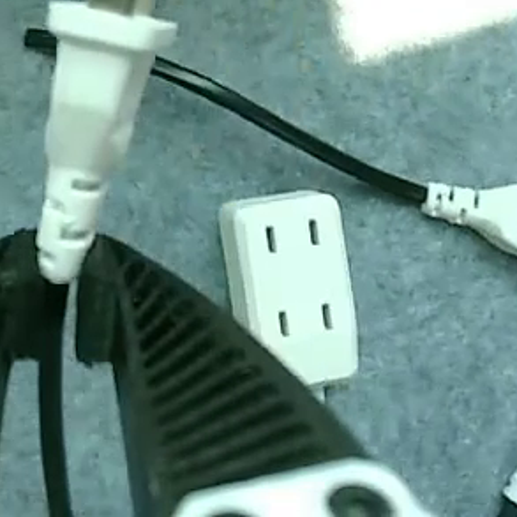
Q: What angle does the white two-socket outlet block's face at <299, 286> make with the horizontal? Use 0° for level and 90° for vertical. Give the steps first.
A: Normal (right, down, forward): (0.26, 0.11, -0.96)
Up: (0.29, 0.10, -0.95)
Result: 1 deg
